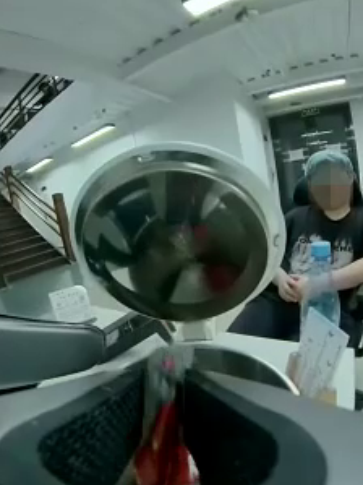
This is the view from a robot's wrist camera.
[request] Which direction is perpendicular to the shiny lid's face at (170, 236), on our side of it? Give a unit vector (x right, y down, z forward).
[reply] x=-0.03, y=0.52, z=-0.85
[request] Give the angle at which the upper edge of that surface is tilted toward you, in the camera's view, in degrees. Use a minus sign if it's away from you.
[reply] 30
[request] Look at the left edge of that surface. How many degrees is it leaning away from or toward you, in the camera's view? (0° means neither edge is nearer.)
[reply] 4 degrees away from me
